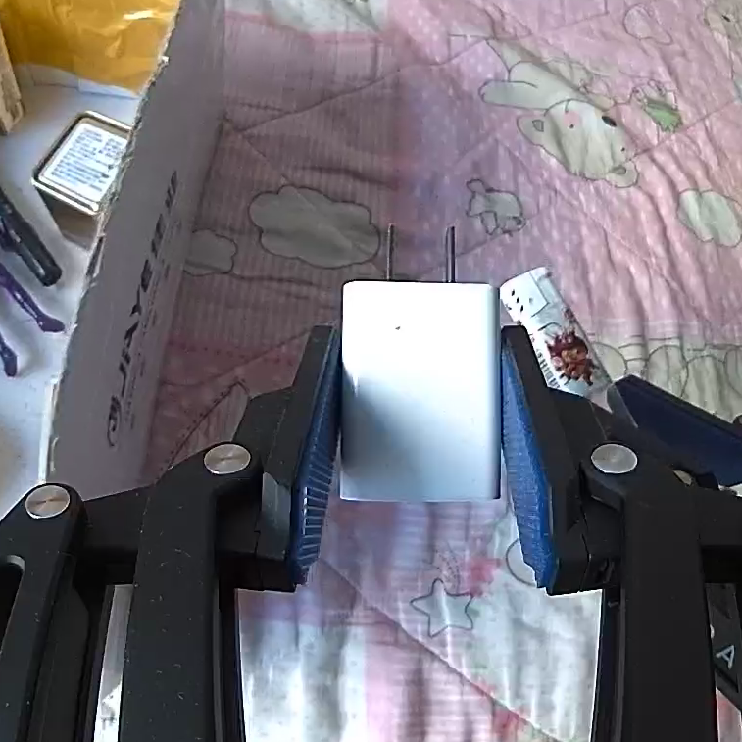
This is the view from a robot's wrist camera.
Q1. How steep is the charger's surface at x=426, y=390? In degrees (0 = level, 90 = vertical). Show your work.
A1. Normal (right, down, forward): (-0.05, -0.03, -1.00)
Up: (0.14, -0.30, -0.94)
Result: 19°

